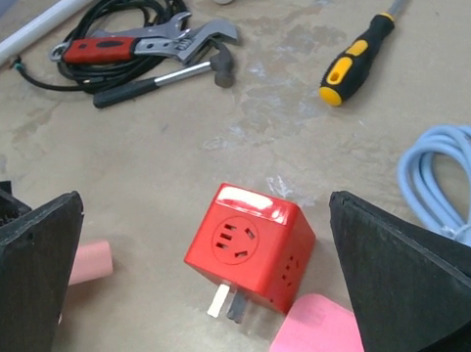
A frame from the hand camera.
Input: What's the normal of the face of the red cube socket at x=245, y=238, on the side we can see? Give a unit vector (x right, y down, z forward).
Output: (-0.34, -0.45, -0.83)
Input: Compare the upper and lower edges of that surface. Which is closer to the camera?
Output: The lower edge
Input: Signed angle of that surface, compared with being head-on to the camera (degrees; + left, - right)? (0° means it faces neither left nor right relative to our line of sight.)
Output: 20
